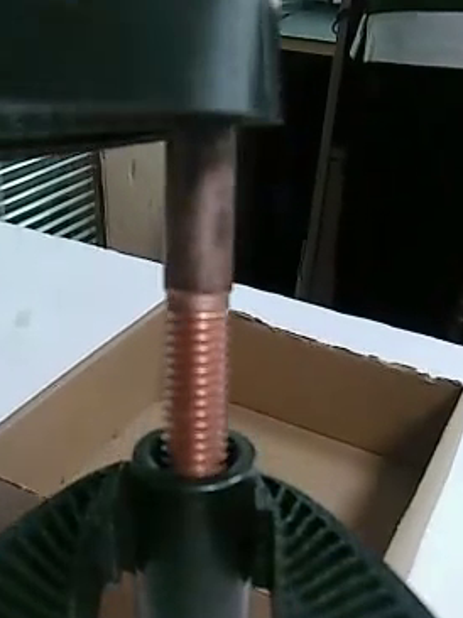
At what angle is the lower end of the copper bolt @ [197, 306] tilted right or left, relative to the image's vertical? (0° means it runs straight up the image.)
Left by 1 degree

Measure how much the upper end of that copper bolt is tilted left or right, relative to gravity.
Left by 2 degrees

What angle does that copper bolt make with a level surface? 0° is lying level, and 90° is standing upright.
77 degrees

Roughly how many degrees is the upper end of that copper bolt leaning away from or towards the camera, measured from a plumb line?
Away by 12 degrees

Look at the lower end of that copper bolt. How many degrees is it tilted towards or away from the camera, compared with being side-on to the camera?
Away by 15 degrees

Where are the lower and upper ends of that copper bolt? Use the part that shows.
[195, 477] and [199, 127]

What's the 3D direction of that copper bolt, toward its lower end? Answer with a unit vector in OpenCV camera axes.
[-0.03, 0.97, 0.25]

